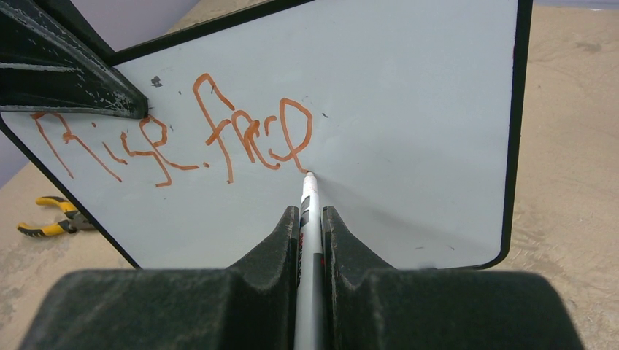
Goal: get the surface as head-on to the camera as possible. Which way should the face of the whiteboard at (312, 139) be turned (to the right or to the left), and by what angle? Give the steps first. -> Normal (right, down, forward): x=-0.11, y=0.57, z=-0.81
Result: Turn it right by 6 deg
